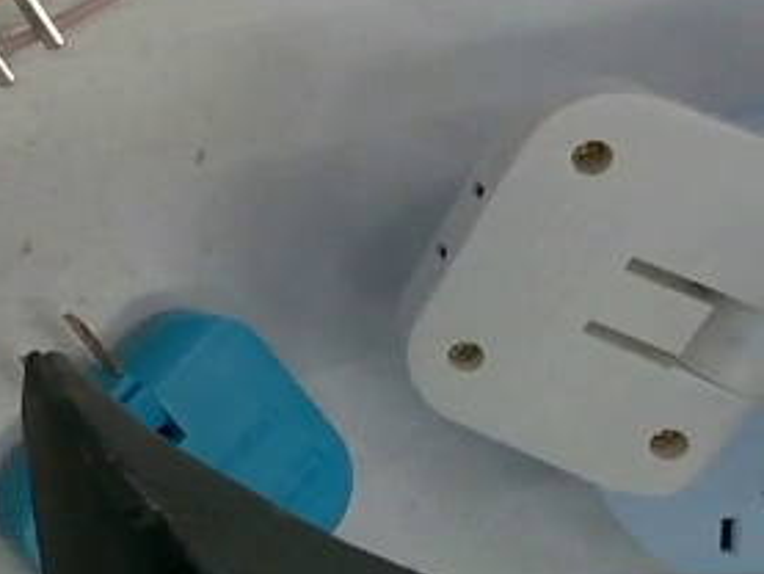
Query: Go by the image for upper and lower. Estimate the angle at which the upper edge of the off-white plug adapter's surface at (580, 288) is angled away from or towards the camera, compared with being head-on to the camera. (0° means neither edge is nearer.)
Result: Towards the camera by 25°
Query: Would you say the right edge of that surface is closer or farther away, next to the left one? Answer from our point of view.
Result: Farther away
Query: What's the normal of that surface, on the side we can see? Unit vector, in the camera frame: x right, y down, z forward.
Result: x=0.16, y=0.40, z=-0.90
